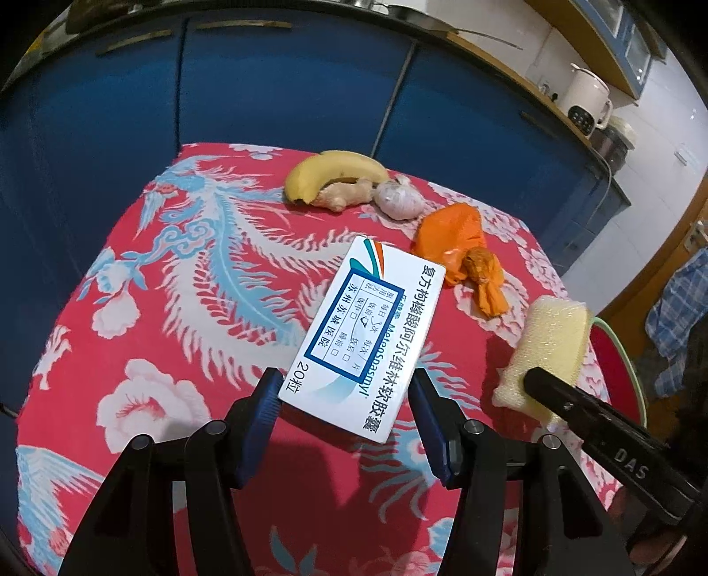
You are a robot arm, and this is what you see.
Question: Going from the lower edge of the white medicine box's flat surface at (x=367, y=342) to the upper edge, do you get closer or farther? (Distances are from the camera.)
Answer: farther

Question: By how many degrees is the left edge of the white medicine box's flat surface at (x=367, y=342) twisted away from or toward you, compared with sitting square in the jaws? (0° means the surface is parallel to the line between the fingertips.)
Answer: 0°

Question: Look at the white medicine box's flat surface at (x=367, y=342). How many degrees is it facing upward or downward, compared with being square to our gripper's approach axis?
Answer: 37° upward

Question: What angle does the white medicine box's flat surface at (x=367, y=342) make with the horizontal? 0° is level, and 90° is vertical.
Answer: 21°

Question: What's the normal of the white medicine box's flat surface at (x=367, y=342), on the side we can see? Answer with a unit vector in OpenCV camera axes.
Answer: (0.03, -0.43, -0.90)

